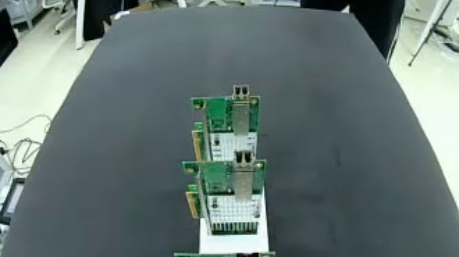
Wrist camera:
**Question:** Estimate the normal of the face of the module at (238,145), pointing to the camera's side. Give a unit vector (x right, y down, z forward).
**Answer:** x=-0.02, y=0.68, z=-0.73

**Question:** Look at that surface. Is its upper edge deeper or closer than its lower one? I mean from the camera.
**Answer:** Closer

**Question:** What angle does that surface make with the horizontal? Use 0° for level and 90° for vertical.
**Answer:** 87°

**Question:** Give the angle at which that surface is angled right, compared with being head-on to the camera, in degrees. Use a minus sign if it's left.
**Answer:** 0

